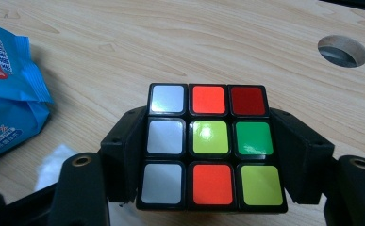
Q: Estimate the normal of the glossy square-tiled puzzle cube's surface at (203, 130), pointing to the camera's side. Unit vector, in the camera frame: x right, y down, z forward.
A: x=-0.03, y=-0.46, z=-0.89
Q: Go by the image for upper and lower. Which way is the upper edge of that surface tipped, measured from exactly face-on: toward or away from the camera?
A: away from the camera
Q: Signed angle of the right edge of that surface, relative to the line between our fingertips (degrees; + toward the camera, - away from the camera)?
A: 2
